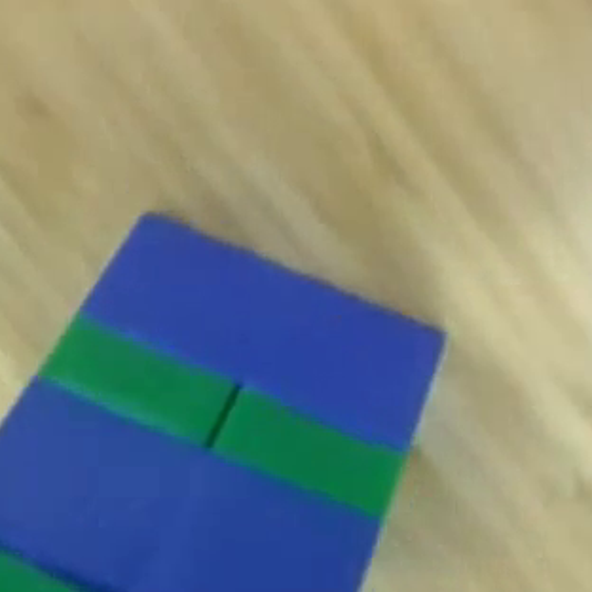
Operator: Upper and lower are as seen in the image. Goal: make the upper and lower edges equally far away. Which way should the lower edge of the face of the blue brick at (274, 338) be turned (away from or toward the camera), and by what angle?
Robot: Turn it 48° away from the camera.
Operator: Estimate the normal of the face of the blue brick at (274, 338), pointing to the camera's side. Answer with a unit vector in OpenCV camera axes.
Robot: (0.27, -0.73, -0.63)
